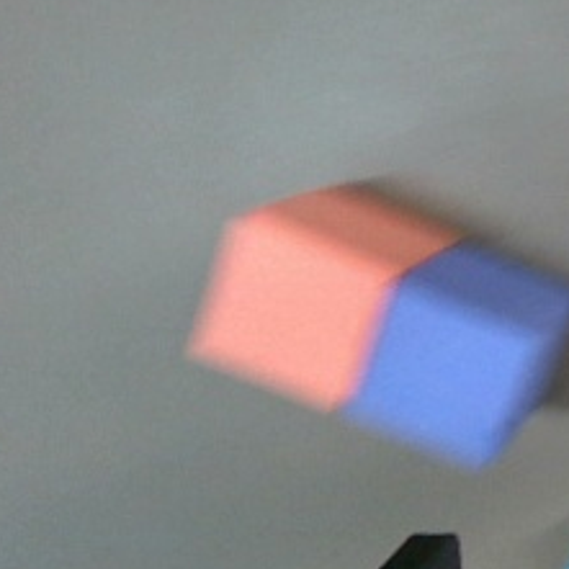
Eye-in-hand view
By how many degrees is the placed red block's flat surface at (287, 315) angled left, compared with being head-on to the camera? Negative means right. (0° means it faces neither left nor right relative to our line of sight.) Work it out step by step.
Normal (right, down, forward): x=-0.47, y=0.25, z=-0.85
Result: 29
